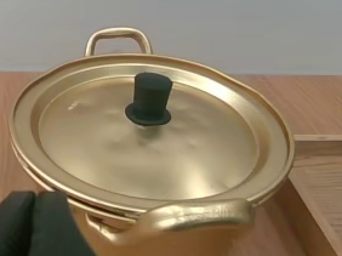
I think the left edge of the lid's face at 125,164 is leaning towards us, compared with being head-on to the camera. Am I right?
yes
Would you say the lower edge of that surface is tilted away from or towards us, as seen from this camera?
towards
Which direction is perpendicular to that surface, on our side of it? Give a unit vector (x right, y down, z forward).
x=0.14, y=-0.84, z=-0.53
